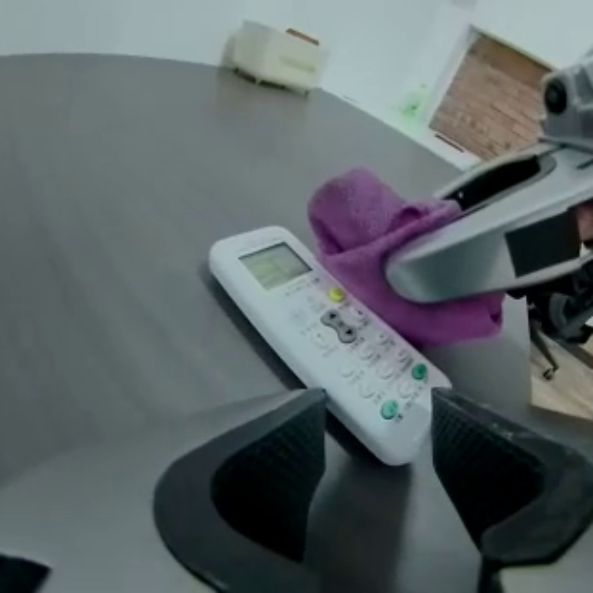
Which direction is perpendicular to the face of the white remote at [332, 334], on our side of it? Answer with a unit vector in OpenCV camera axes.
x=0.14, y=-0.55, z=-0.83
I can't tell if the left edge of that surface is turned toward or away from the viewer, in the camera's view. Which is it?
Toward
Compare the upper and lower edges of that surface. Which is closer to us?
Lower
